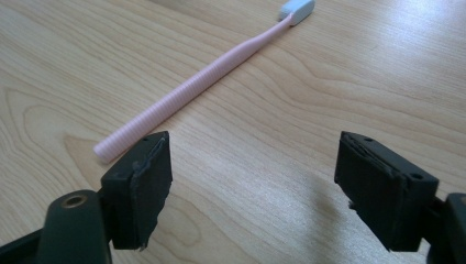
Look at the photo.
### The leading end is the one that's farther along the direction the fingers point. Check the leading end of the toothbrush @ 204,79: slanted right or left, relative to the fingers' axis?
Right.

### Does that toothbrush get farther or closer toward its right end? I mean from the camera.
Farther.

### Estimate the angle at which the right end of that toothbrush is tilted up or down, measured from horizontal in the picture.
36° up.

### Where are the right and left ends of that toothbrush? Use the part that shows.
313,0 and 98,156

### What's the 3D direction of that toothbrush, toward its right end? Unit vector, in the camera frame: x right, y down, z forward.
x=0.72, y=-0.62, z=0.31

